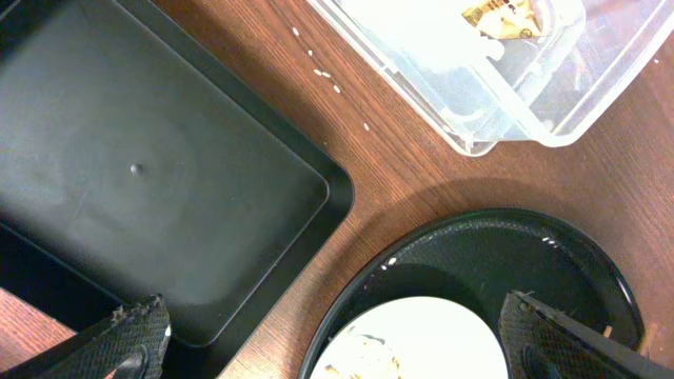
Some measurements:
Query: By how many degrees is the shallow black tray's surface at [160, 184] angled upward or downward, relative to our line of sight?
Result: 2 degrees down
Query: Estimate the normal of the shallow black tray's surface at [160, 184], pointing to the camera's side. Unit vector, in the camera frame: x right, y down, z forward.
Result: x=0.23, y=0.04, z=-0.97
